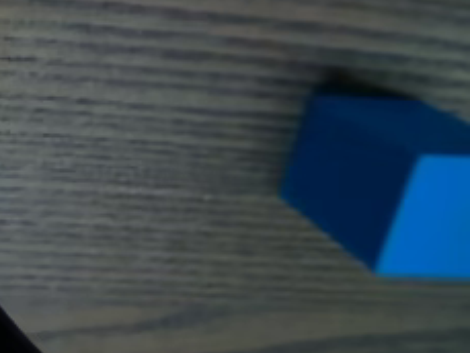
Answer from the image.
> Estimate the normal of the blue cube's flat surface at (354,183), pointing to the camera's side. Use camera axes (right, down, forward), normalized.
(-0.80, 0.00, -0.60)
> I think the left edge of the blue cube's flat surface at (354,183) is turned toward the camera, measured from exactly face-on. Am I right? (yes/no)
No.
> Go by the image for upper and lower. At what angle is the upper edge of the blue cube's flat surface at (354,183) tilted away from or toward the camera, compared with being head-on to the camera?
1° toward.
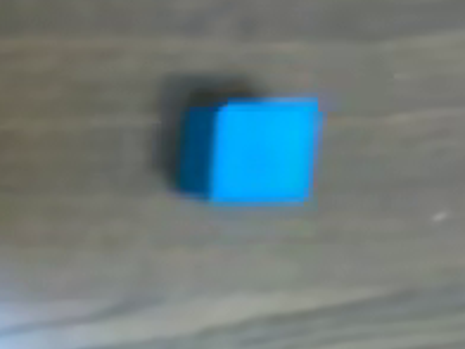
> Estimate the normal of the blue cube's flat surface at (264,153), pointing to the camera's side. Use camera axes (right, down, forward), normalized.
(0.35, 0.05, -0.93)
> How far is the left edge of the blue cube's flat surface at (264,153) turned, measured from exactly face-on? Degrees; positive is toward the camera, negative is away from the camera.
22
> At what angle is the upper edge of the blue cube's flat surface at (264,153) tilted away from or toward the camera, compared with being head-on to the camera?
2° toward.
